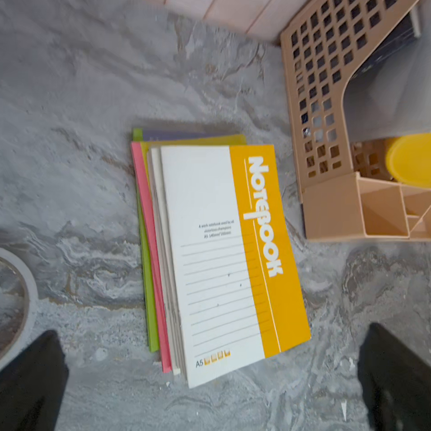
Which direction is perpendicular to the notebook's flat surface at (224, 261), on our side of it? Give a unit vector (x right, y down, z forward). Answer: x=0.44, y=-0.09, z=-0.89
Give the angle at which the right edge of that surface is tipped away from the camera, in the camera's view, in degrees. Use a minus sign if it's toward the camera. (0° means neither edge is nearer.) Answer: 28
